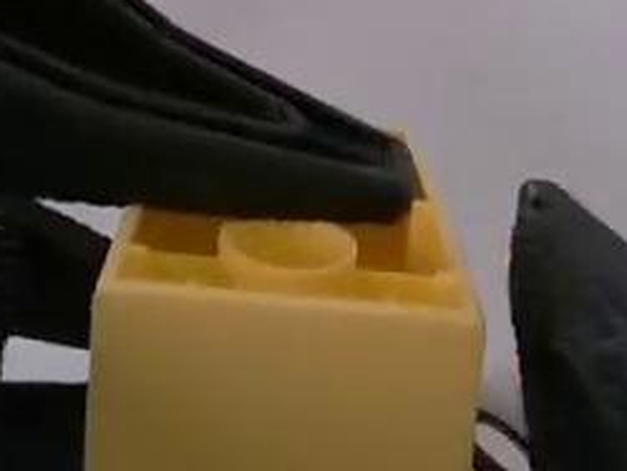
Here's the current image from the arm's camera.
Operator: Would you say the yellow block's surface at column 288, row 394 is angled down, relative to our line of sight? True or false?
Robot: True
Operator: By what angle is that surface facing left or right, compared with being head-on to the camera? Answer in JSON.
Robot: {"direction": "left", "degrees": 8}
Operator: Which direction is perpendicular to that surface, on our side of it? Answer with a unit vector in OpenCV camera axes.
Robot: x=-0.10, y=0.19, z=-0.98
